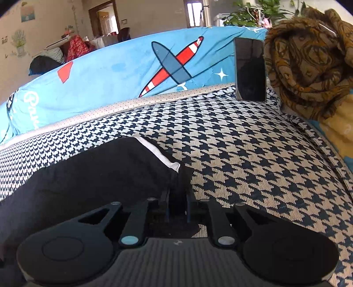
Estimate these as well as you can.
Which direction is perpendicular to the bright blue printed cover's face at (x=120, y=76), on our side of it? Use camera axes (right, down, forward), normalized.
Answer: [-0.01, 0.33, -0.95]
